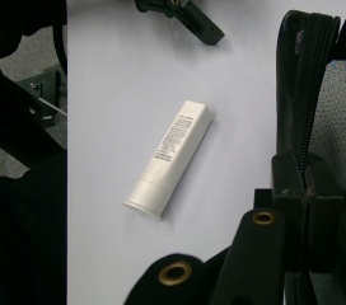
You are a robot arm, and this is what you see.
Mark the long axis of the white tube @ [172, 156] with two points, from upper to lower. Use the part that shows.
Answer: [201, 103] and [140, 213]
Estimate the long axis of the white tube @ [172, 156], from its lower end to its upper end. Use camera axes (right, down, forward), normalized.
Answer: (0.44, -0.84, 0.32)
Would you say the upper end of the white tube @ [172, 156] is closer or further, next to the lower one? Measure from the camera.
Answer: further
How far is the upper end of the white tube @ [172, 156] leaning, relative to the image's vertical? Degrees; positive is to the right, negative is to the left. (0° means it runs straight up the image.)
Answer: 29
